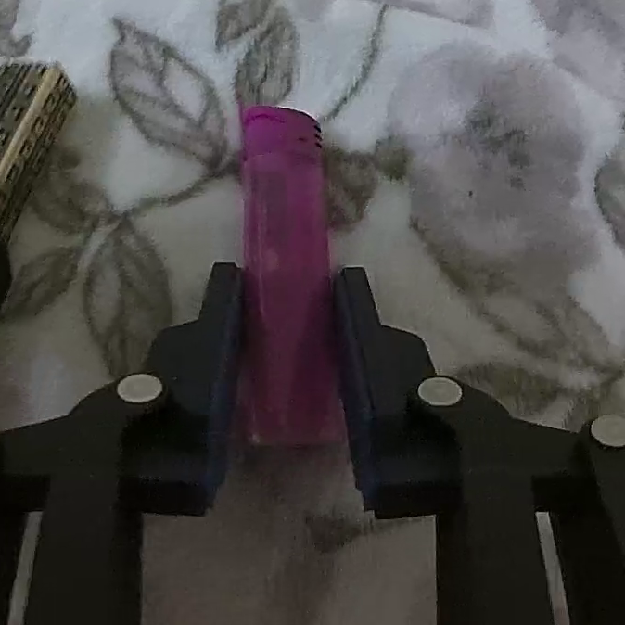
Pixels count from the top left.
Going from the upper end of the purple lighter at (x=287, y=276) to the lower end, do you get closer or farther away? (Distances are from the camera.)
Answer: Closer.
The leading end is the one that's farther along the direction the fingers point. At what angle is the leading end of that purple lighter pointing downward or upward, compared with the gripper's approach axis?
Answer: 41° up.
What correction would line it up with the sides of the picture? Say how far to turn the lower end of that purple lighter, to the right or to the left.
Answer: Turn it 2° left.
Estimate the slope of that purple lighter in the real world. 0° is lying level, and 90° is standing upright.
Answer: 0°.
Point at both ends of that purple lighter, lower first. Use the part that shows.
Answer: (x=294, y=445) and (x=281, y=106)
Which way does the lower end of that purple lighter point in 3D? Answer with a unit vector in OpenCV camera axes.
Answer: x=0.05, y=0.96, z=-0.27
